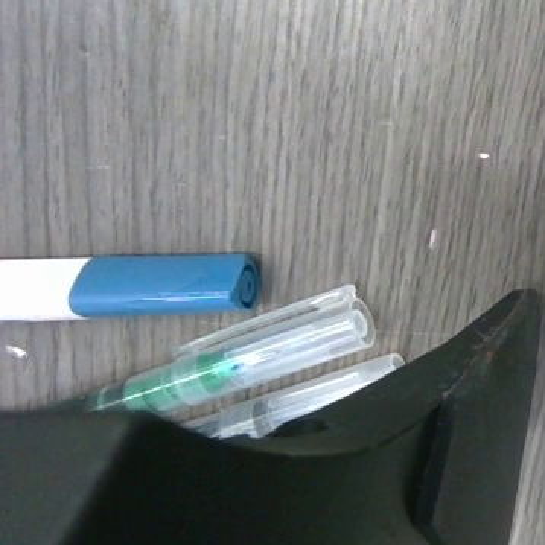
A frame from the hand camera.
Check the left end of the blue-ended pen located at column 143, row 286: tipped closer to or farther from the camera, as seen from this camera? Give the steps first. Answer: Ends: left column 0, row 293; right column 259, row 281
Axis, right to left (right, down, forward): x=-0.95, y=0.03, z=0.33
Result: Farther
